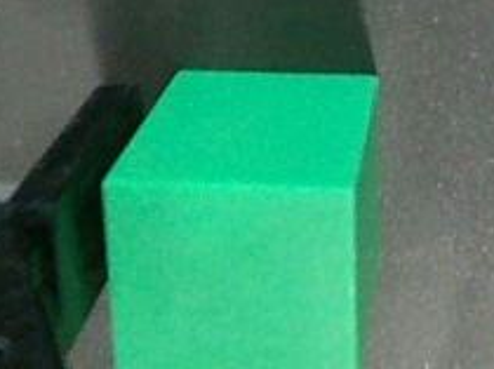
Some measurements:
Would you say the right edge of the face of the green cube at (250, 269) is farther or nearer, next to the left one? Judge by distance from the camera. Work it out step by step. Normal (right, down, forward): [-0.17, 0.46, -0.87]
Result: nearer
